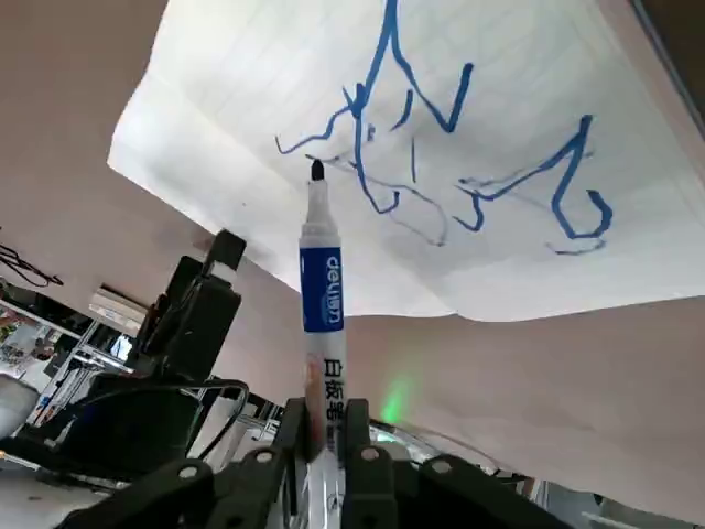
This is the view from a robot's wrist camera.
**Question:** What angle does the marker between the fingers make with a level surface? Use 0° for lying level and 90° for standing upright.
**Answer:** 55°

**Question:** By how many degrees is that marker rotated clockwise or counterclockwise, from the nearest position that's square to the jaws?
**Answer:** Counterclockwise by 2°

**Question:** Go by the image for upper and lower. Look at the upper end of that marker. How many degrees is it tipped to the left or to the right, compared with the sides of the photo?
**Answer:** To the left by 2°

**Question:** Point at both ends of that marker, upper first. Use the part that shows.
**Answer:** 316,160 and 331,528

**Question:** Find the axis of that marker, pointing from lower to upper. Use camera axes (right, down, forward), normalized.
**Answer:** (-0.04, -1.00, -0.01)

